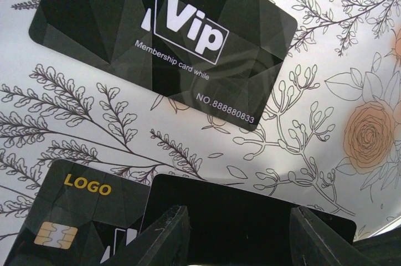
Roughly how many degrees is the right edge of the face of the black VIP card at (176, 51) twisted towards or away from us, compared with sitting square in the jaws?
Away by 22°

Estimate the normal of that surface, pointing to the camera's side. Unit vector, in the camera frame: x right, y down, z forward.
[0.23, 0.15, -0.96]

